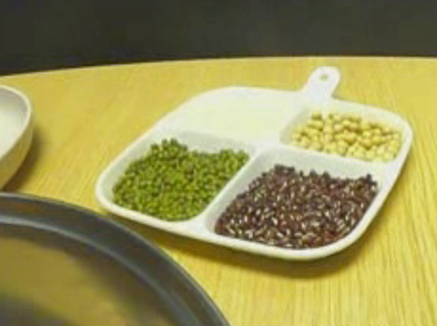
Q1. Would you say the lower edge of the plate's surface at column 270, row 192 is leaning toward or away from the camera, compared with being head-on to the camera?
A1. toward the camera

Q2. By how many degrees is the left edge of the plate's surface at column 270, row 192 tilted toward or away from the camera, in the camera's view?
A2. 7° away from the camera

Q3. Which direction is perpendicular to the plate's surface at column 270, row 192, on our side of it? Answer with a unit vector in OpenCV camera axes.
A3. x=-0.12, y=-0.83, z=-0.55

